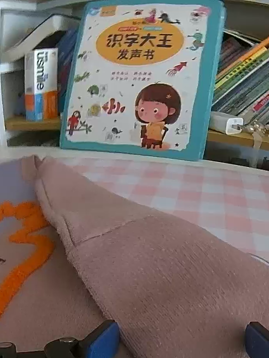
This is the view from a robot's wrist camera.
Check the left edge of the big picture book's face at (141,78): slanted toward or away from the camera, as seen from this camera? Away from the camera
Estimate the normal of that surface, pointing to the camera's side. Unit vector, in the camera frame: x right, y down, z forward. (-0.30, 0.07, -0.95)
